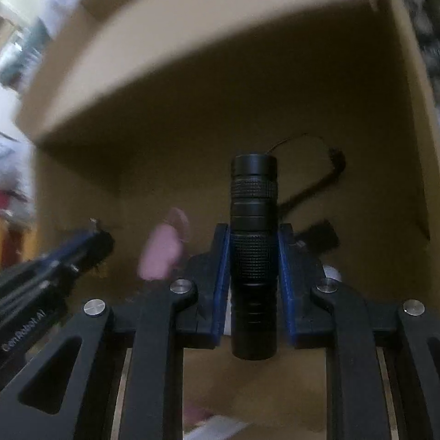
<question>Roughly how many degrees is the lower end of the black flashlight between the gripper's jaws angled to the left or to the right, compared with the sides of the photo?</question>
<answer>0 degrees.</answer>
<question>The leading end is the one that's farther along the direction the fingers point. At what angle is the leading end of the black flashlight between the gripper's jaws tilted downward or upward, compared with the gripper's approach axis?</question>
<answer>63 degrees up.</answer>
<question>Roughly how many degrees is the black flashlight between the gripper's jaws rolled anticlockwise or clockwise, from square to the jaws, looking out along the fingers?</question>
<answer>0 degrees.</answer>
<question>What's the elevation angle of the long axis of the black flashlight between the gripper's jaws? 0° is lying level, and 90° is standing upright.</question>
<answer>16 degrees.</answer>
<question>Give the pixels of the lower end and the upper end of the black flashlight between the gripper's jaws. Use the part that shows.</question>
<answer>(x=254, y=360) and (x=254, y=153)</answer>
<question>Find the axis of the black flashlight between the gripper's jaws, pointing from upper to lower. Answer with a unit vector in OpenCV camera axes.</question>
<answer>[-0.02, 1.00, 0.00]</answer>
